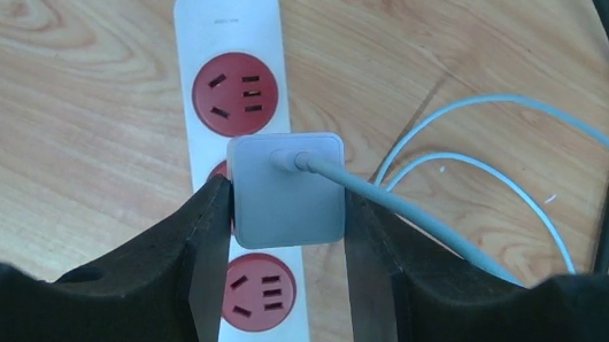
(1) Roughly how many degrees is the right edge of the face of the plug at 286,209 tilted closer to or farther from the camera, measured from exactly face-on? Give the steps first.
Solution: Normal (right, down, forward): (0.13, 0.13, -0.98)
Result: Farther from the camera by 6 degrees
